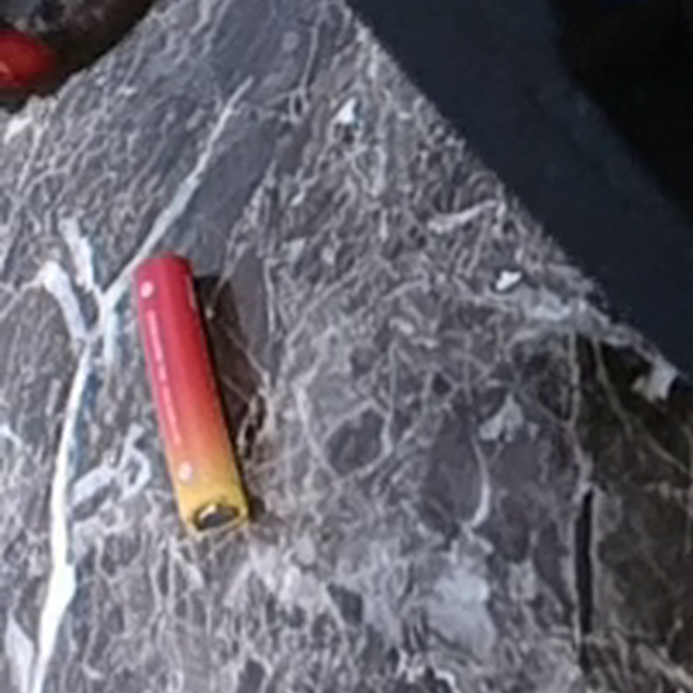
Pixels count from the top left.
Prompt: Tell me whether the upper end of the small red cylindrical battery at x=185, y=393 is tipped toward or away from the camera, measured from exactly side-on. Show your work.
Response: Ends: upper x=156, y=256; lower x=220, y=527
Axis, lower to upper (right, down, forward): (-0.26, -0.82, 0.50)
Result: away from the camera

